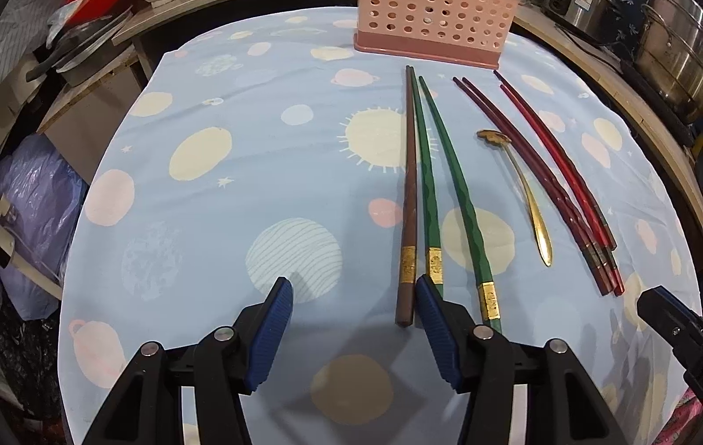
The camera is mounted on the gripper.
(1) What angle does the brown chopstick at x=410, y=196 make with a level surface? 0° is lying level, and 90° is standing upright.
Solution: 1°
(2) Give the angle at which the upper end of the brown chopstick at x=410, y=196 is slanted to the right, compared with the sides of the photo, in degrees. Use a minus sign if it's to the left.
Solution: 1
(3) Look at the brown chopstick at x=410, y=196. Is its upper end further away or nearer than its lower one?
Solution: further away
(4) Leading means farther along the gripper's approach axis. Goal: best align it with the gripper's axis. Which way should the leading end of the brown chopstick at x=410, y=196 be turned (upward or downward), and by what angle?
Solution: turn it 41° downward
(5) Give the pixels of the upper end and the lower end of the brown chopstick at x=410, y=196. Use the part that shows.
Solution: x=408, y=66 and x=403, y=326
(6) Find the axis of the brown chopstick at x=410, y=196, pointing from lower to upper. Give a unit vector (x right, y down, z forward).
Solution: [0.14, -0.85, 0.51]
